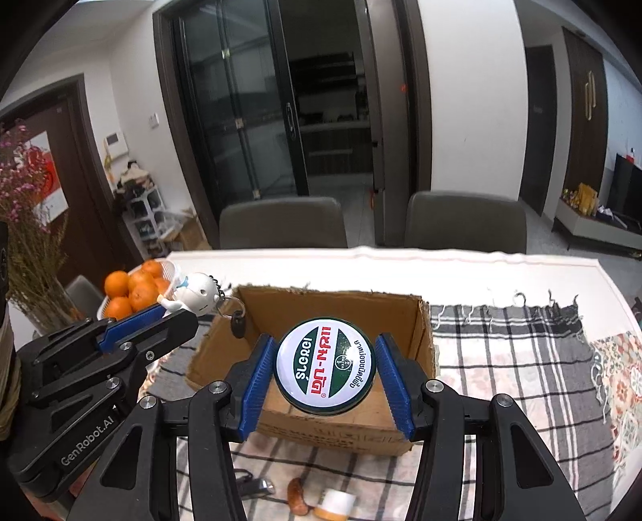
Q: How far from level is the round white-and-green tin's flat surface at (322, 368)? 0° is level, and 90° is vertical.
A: 12°
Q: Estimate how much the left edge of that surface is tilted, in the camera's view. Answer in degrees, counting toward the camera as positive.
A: -4
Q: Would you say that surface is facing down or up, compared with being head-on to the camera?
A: up
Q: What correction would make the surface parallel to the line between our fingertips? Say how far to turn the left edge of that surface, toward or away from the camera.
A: turn it 4° toward the camera
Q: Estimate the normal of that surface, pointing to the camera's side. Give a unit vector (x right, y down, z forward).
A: (-0.07, -0.66, -0.75)
